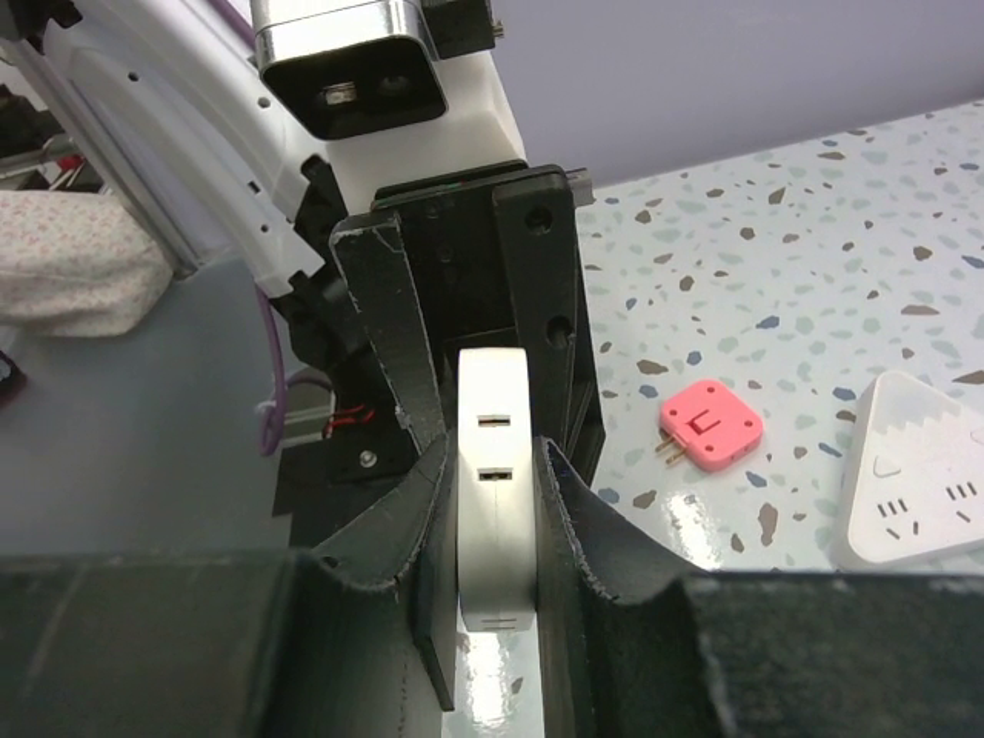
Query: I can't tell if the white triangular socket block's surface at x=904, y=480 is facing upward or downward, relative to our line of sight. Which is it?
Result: up
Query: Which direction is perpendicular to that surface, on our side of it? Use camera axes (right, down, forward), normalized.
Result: [-0.18, -0.50, -0.85]
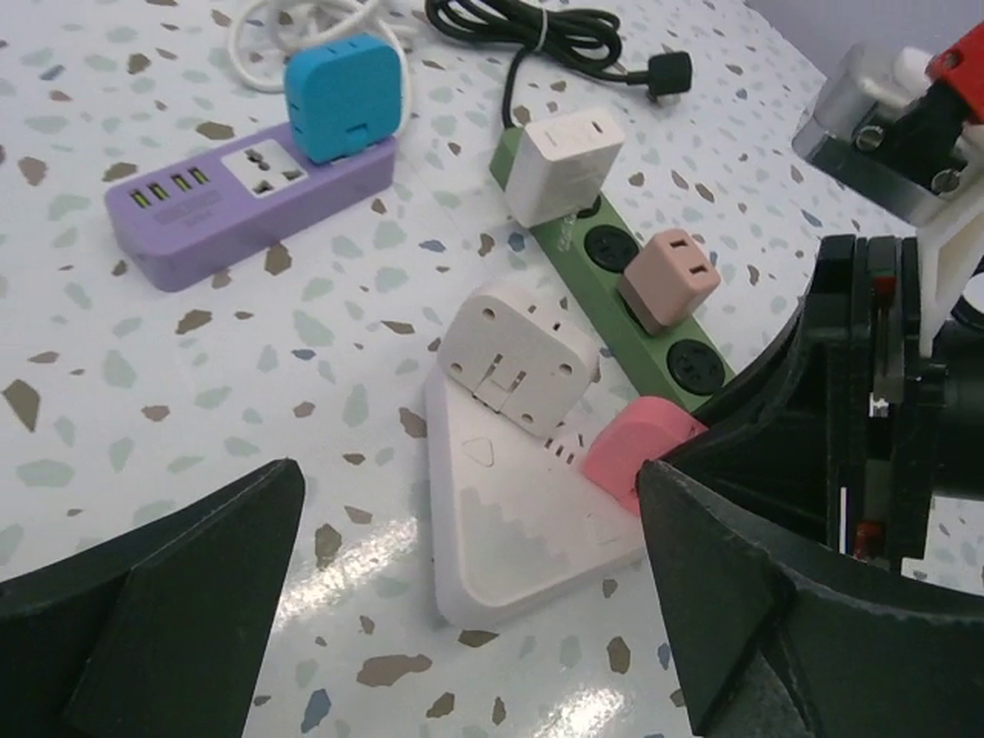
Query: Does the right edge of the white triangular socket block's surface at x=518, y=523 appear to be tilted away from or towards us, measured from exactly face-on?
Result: away
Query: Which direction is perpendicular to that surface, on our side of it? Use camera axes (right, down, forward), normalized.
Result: [0.36, -0.57, -0.73]
